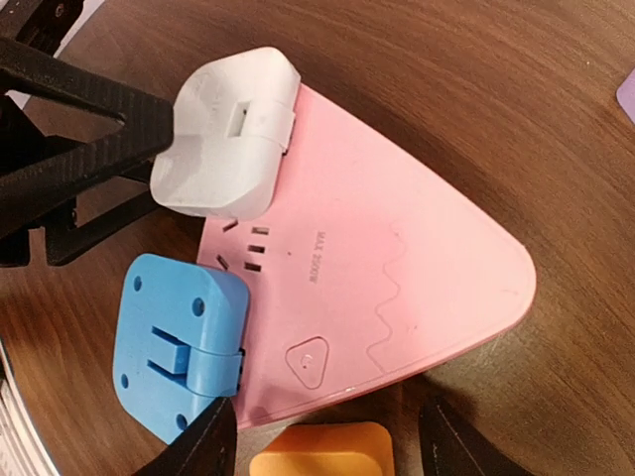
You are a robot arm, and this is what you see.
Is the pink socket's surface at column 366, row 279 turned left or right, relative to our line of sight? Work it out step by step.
Normal (right, down, forward): [-0.45, -0.22, -0.87]
Result: Left
